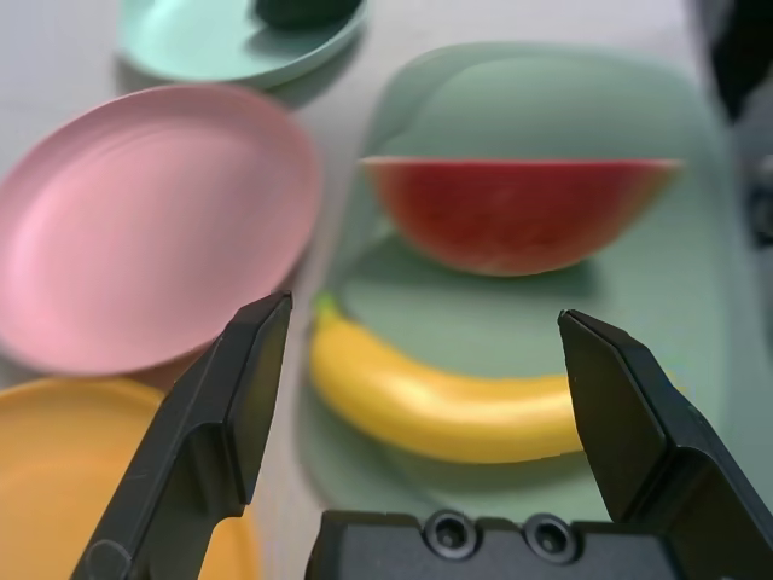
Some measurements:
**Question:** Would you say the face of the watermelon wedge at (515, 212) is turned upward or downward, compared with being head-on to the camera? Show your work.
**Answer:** Normal (right, down, forward): x=-0.15, y=0.65, z=-0.75
Result: down

